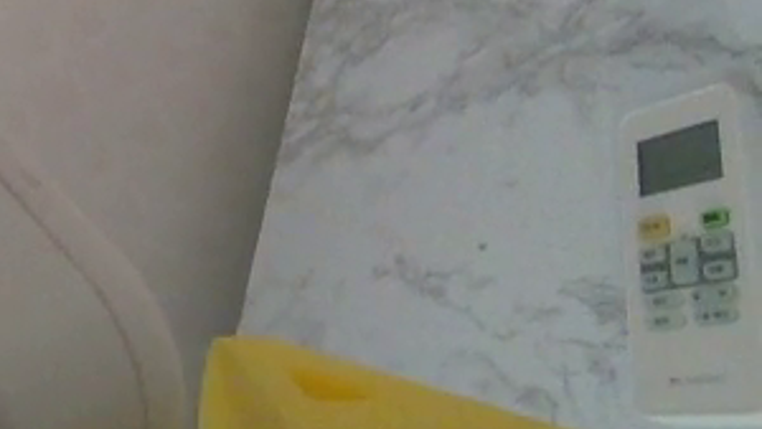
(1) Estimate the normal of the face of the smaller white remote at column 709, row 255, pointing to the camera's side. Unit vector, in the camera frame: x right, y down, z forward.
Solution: [-0.77, -0.29, -0.56]
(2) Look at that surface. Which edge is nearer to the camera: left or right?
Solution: Right.
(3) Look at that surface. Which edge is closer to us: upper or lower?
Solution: Lower.
